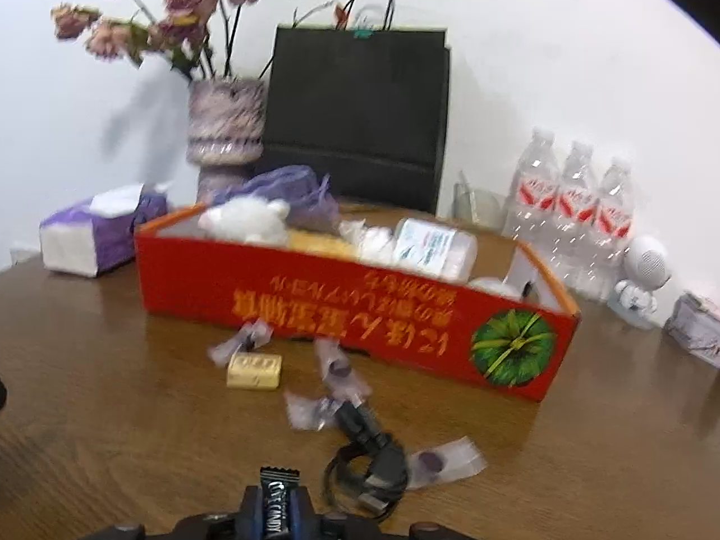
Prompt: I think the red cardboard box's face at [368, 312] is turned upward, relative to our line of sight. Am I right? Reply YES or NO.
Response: NO

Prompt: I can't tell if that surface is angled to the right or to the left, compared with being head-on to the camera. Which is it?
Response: to the left

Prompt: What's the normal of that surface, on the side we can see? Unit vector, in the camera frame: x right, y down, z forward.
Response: x=-0.18, y=0.34, z=-0.92

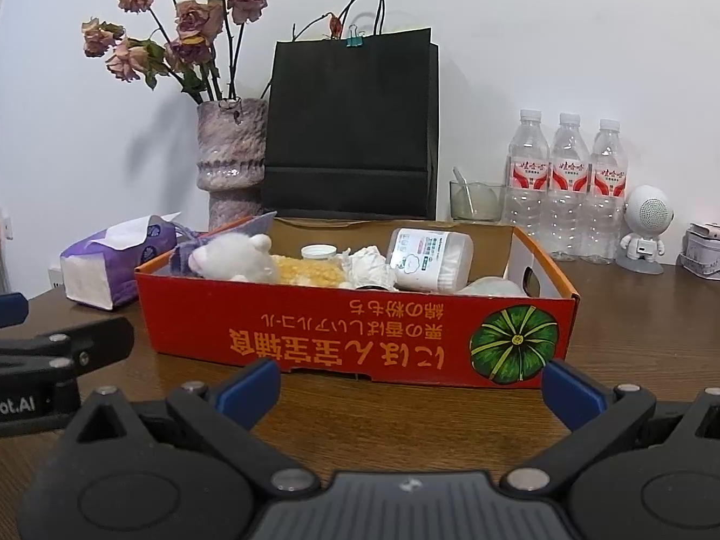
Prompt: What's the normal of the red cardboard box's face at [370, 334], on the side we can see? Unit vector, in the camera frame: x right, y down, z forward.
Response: x=-0.19, y=0.36, z=-0.91

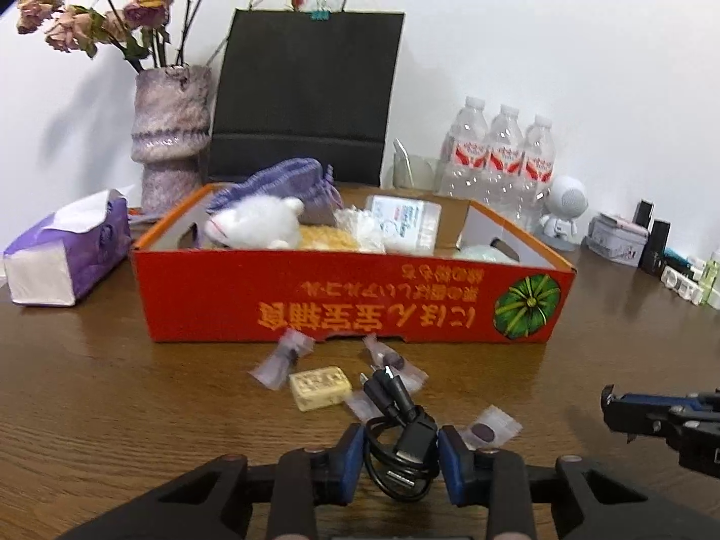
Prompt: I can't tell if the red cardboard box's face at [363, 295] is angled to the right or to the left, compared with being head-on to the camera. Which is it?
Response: to the right

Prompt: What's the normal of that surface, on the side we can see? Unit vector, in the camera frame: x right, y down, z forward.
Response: x=0.12, y=0.45, z=-0.89

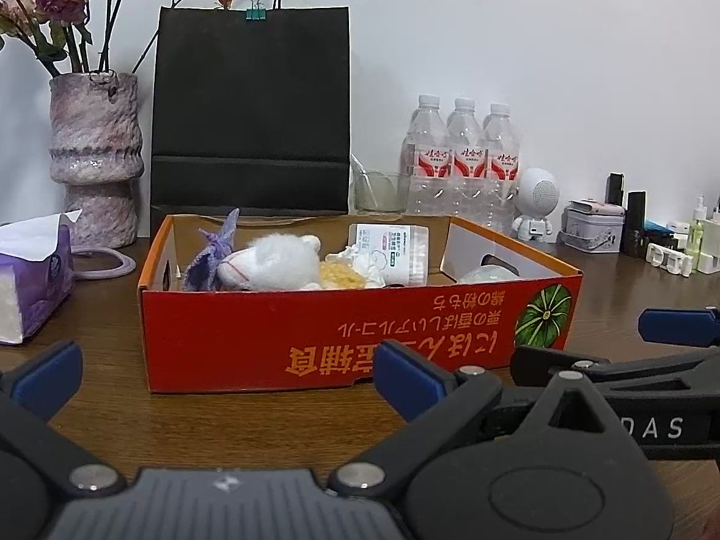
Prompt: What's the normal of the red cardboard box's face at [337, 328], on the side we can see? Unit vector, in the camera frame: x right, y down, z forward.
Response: x=0.32, y=0.37, z=-0.88

